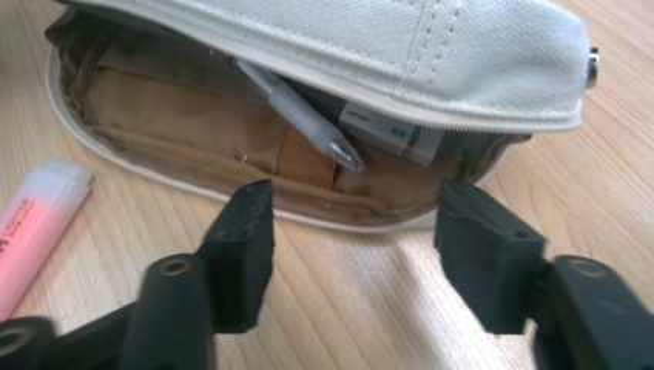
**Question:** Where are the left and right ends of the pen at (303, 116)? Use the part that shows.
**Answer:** (238, 57) and (362, 170)

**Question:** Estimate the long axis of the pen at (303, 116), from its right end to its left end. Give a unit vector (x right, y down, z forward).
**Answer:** [-0.68, -0.67, 0.31]

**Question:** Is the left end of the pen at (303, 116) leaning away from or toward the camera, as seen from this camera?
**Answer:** Away from the camera.

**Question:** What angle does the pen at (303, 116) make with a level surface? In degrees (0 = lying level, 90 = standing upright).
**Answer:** 1 degree.

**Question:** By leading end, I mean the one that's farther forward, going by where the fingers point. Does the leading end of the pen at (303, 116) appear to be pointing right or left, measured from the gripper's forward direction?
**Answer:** Left.

